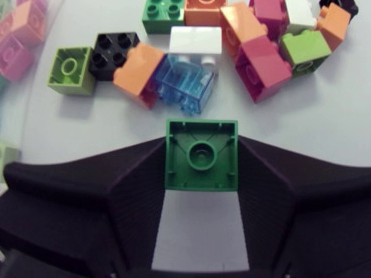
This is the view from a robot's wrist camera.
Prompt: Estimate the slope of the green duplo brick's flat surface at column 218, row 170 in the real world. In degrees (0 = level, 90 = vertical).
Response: 2 degrees

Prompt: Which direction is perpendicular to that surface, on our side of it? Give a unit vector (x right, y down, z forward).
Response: (-0.07, -0.18, -0.98)

